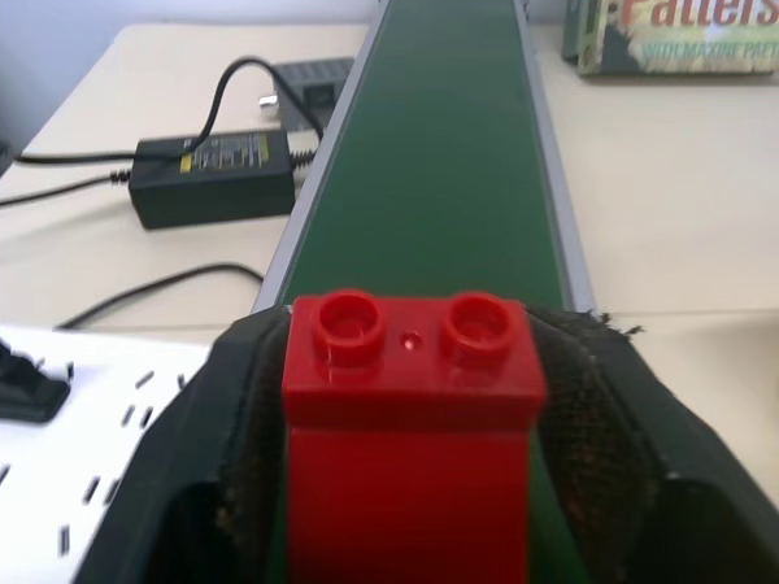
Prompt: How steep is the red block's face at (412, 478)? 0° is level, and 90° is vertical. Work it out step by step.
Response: Normal (right, down, forward): (0.01, 0.20, -0.98)
Up: (0.03, -0.70, -0.71)
Result: 56 degrees.

